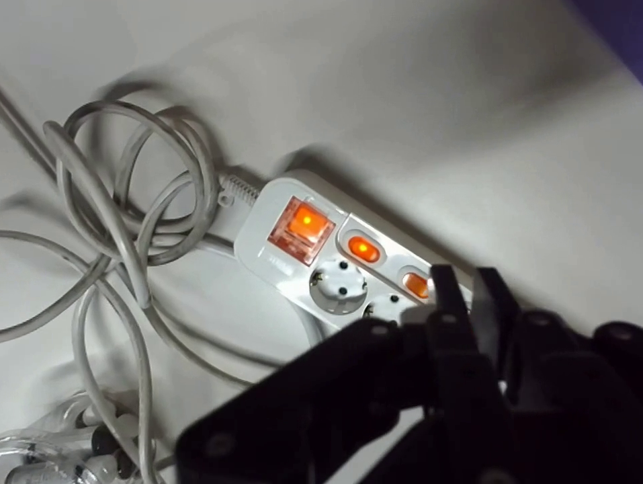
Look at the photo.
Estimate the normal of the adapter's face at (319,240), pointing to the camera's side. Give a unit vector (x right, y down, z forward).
(-0.21, 0.31, -0.93)

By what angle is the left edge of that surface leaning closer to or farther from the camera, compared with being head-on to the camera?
Farther by 13 degrees.

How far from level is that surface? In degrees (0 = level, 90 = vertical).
3 degrees.

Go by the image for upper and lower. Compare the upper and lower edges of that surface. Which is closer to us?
Upper.

